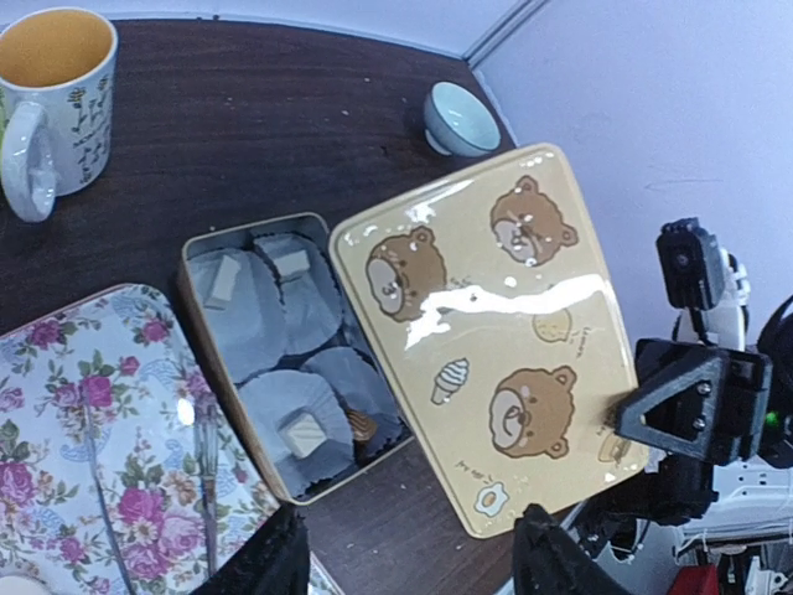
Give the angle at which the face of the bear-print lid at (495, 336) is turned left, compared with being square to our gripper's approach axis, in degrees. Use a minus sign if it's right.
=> -3
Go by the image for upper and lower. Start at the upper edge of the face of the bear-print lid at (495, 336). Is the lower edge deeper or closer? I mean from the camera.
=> deeper
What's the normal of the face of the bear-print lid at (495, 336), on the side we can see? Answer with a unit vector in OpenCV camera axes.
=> x=0.01, y=0.17, z=-0.98
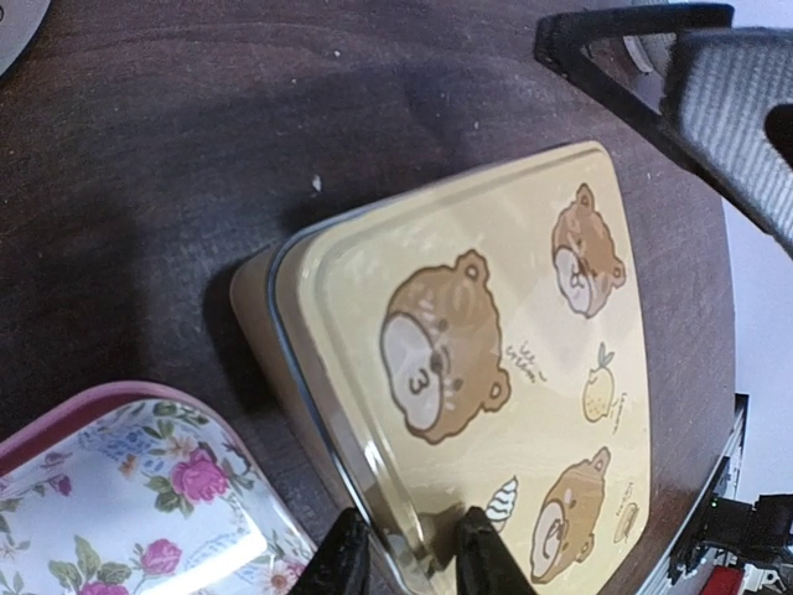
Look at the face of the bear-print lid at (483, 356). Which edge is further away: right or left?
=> the right edge
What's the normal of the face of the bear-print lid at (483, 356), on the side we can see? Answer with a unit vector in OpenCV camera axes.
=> x=0.54, y=0.03, z=-0.84
